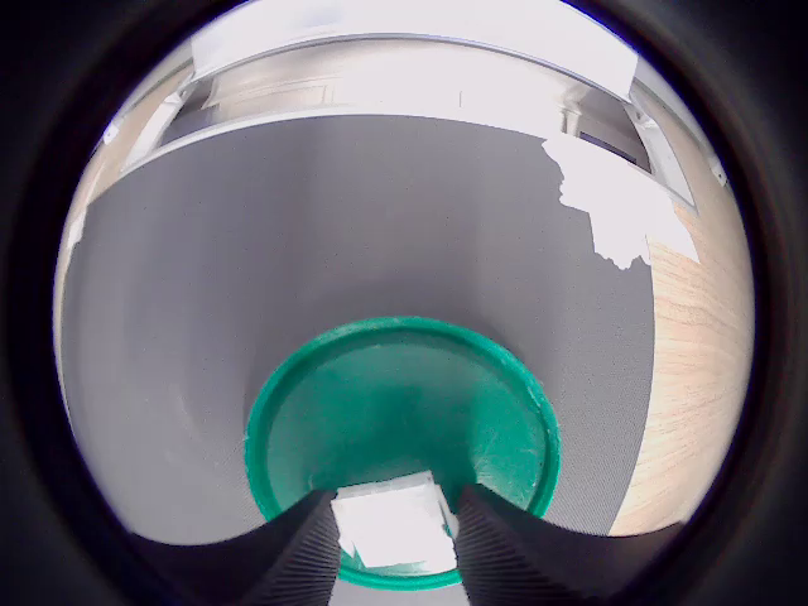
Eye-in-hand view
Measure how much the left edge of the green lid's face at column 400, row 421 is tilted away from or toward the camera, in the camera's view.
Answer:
0 degrees
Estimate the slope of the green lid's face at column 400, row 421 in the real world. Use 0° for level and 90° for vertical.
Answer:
2 degrees
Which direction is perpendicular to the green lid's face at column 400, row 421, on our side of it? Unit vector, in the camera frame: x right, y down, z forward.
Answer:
[0.00, -0.15, -0.99]
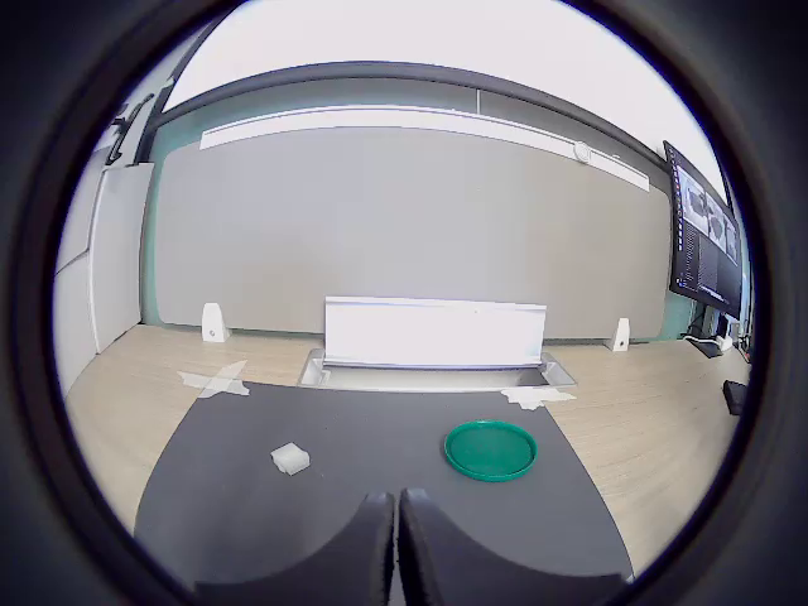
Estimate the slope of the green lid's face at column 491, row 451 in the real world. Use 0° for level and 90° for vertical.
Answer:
1 degree
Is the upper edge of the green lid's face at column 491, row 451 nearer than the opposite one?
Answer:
no
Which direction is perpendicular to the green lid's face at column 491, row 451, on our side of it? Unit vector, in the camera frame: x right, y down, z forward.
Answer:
[0.05, -0.96, -0.29]
